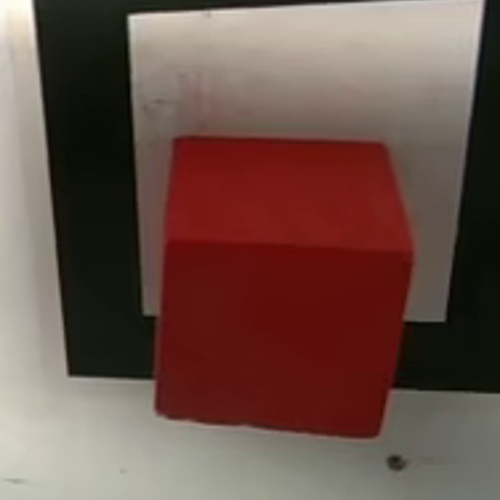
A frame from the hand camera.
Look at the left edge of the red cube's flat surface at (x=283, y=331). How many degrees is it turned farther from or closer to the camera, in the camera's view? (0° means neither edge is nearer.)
2° closer.

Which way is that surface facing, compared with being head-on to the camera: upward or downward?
Down.

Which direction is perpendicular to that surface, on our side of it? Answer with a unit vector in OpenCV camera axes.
[0.01, 0.49, -0.87]

